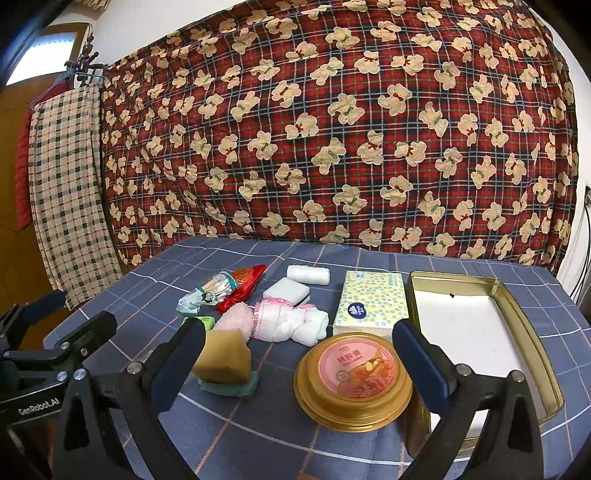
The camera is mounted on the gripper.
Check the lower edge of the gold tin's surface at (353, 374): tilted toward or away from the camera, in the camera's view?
toward

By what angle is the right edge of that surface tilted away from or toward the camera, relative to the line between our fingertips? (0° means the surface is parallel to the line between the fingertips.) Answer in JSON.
{"direction": "toward", "degrees": 4}

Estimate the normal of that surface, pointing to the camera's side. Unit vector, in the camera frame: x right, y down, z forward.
[-0.07, -0.93, -0.35]

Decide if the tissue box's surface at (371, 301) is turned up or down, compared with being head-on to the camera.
up

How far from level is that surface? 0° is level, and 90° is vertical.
3 degrees

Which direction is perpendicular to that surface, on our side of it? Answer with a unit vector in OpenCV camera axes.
[-0.09, -0.92, -0.39]

